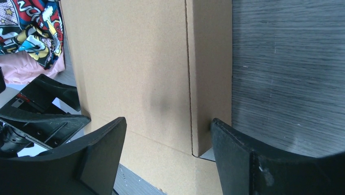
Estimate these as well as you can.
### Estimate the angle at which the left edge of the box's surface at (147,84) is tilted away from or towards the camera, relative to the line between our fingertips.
43 degrees away

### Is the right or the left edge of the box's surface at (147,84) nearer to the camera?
right

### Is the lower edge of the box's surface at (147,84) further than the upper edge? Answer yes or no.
yes

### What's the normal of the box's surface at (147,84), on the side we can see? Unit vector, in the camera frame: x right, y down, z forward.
x=-0.67, y=0.21, z=-0.71

